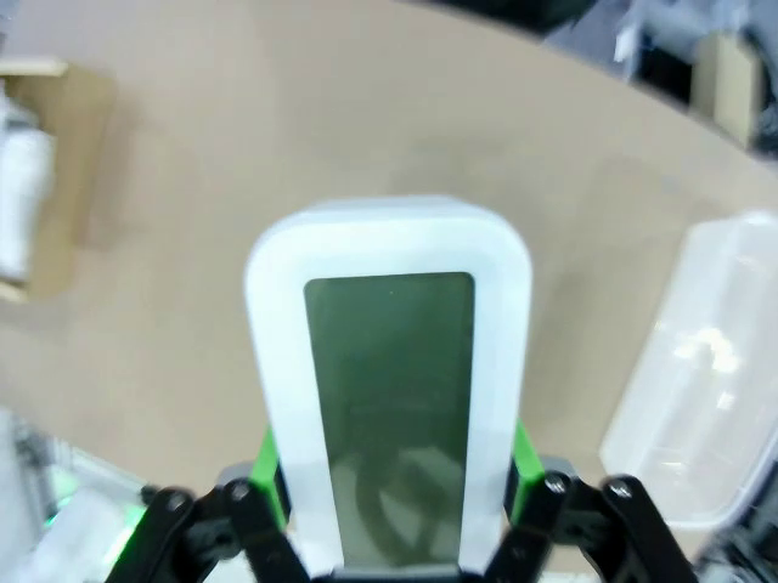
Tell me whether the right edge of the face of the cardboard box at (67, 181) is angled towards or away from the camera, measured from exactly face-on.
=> Away
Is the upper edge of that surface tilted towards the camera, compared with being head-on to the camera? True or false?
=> True
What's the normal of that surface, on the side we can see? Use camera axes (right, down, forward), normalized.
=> [0.96, 0.28, 0.05]
